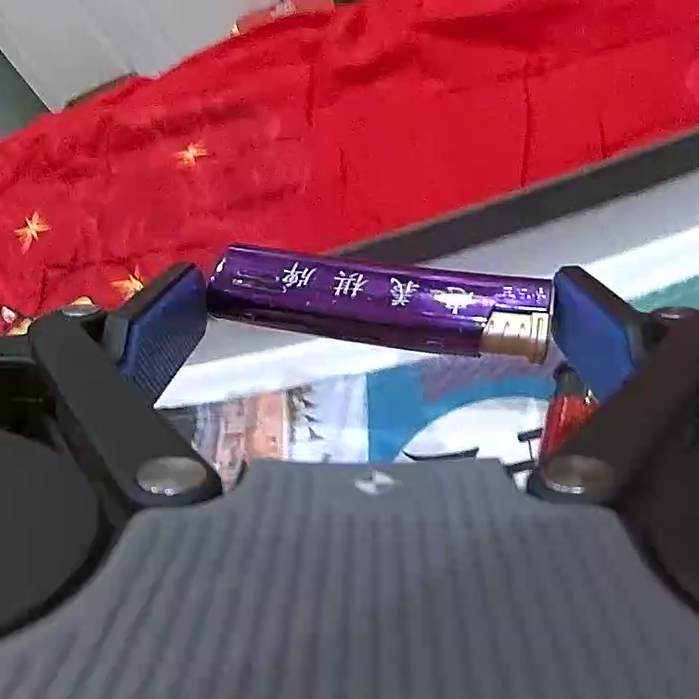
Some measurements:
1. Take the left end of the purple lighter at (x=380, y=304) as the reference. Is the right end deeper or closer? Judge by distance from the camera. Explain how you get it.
Ends: right (x=551, y=325); left (x=210, y=273)
Axis, left to right (right, down, forward): x=0.96, y=0.17, z=-0.23
Result: closer
